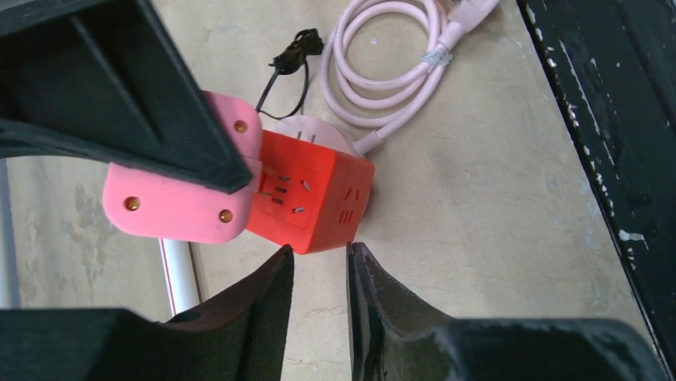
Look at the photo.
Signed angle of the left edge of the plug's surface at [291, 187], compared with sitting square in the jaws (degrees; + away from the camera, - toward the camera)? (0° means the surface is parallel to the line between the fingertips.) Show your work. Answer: Normal (right, down, forward): (-0.44, -0.03, -0.90)
Line between the fingertips: (1.00, 0.01, 0.00)
Result: 26
